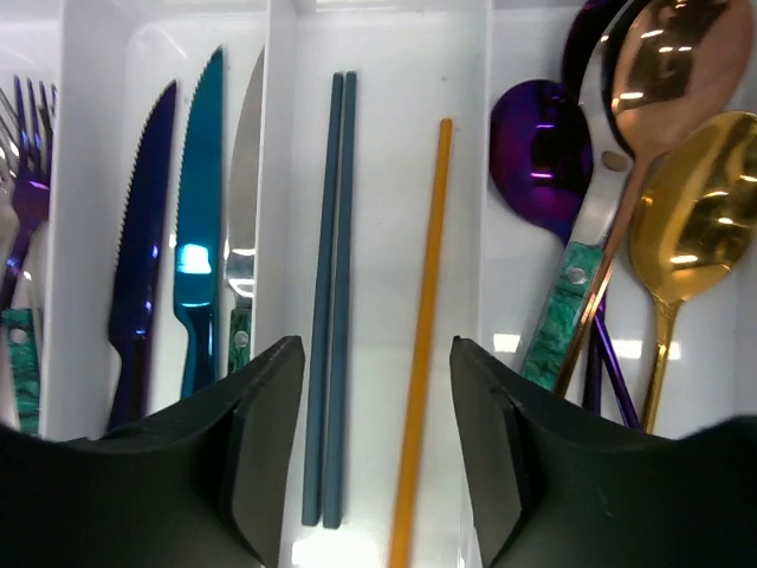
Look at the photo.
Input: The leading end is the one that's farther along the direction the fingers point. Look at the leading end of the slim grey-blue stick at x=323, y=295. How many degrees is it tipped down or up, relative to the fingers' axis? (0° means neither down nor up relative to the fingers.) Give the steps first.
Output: Ends: upper x=338, y=73; lower x=308, y=524
Axis, lower to upper (right, down, forward): (0.06, -1.00, 0.01)
Fingers: (0.00, -0.76, 0.65)
Result: Up by 40 deg.
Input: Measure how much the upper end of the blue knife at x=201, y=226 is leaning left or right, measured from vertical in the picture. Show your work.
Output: Ends: upper x=206, y=45; lower x=198, y=396
Result: Right by 1 deg.
